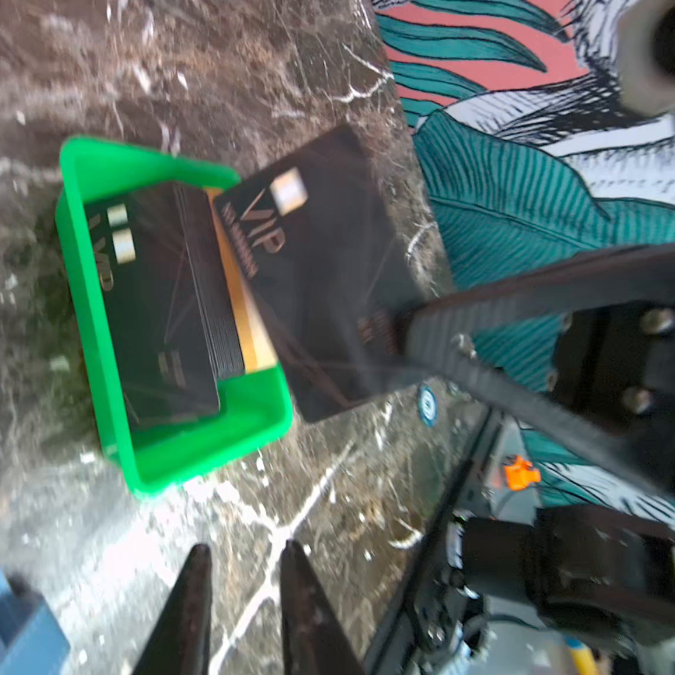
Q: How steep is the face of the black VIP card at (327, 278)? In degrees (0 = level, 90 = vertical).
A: 57 deg
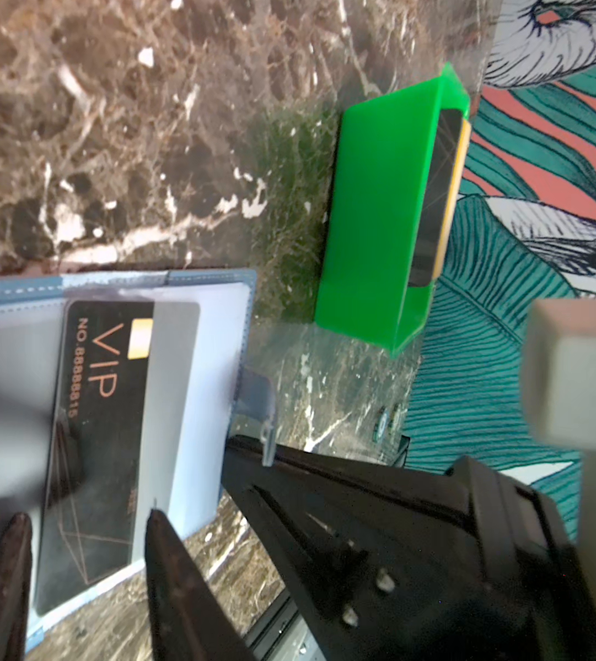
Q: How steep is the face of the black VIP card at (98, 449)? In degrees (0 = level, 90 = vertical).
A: 2 deg
